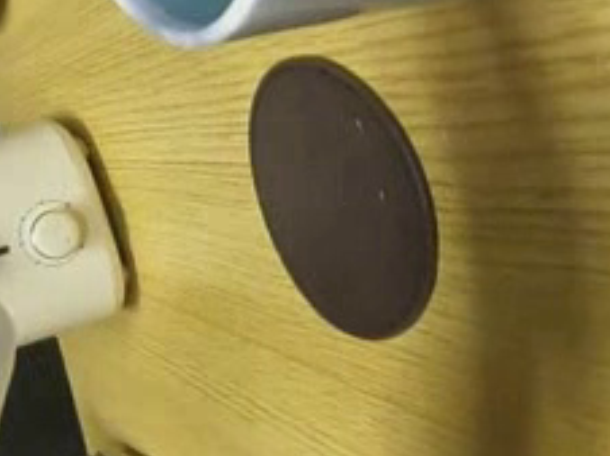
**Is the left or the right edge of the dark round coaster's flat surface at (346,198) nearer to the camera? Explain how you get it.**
Normal (right, down, forward): x=-0.84, y=0.29, z=-0.46
Result: The right edge

